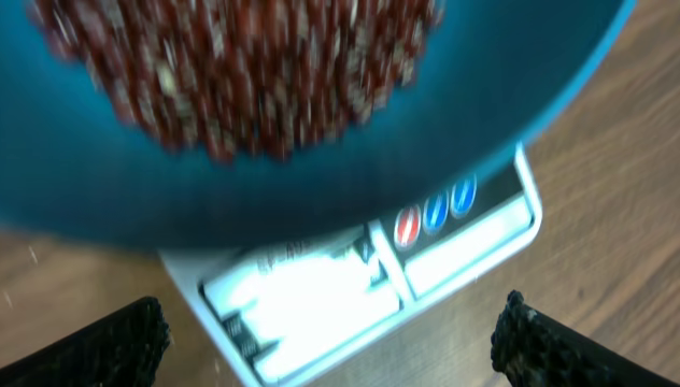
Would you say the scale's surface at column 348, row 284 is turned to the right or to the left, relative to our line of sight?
To the right
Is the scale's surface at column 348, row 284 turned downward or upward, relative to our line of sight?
Downward
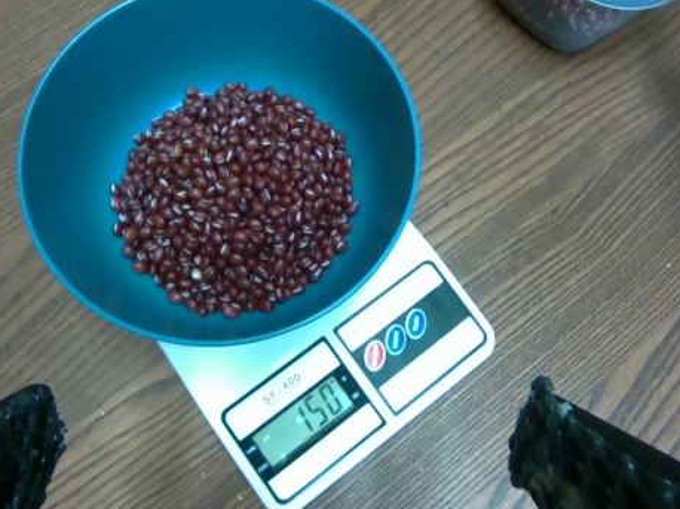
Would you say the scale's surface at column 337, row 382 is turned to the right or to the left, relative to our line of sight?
To the right
